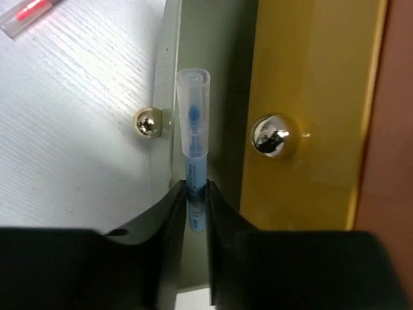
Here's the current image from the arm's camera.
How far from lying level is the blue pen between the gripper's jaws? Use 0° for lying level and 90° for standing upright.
32 degrees.
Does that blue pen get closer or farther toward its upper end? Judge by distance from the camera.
Closer.
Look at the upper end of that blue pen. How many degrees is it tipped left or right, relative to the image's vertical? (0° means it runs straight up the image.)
Left by 1 degree.
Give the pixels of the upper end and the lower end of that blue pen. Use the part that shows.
(193, 68) and (197, 231)
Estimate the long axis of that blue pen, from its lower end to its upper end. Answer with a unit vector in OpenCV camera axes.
(0.01, -0.74, -0.67)
